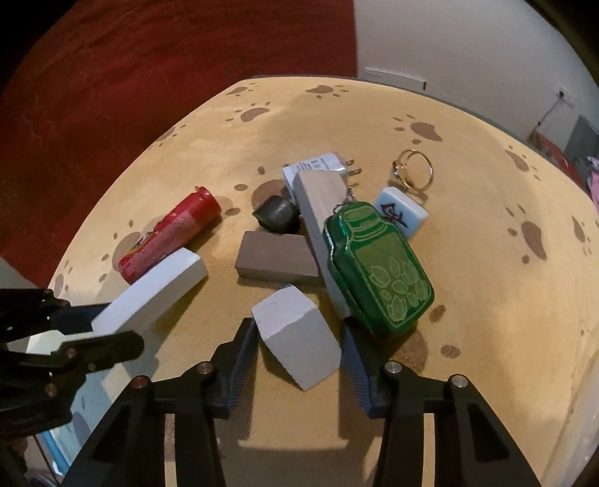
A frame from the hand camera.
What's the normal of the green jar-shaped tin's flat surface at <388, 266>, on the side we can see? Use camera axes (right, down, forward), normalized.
x=0.25, y=-0.42, z=-0.87
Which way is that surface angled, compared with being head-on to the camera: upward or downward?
Upward
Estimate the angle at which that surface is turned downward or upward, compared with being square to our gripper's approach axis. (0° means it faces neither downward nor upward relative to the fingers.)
36° upward
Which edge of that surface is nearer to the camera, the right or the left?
The left edge
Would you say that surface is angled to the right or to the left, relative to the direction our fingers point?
To the right
